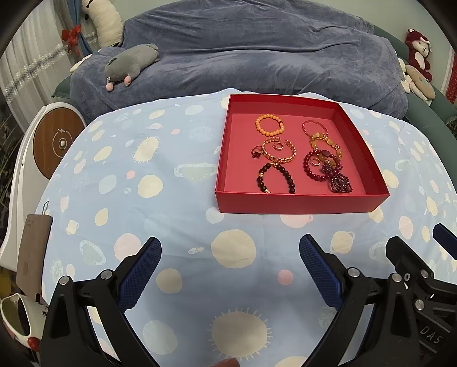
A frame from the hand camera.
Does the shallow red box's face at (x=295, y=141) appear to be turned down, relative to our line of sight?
No
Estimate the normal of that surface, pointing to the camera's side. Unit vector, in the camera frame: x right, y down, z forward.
(-0.08, -0.58, -0.81)
